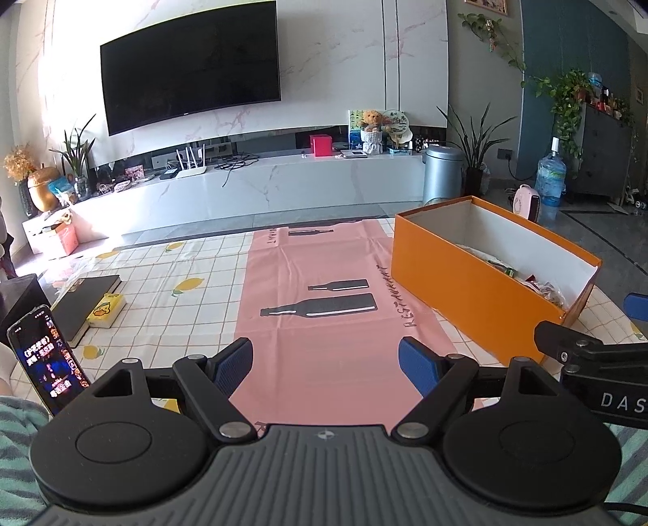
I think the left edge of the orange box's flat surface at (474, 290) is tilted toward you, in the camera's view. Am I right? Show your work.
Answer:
Normal (right, down, forward): [-0.88, 0.28, -0.39]
Result: no
